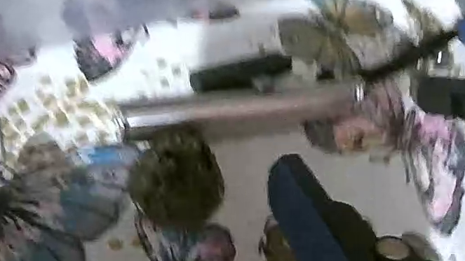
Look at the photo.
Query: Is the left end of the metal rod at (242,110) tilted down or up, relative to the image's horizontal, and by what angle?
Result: 5 degrees down
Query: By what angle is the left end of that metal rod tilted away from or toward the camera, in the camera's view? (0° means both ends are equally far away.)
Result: 27 degrees toward
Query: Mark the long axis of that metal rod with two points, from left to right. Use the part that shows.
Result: (118,119) and (365,97)
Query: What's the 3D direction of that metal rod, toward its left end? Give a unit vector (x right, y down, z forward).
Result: [-0.92, 0.09, -0.39]
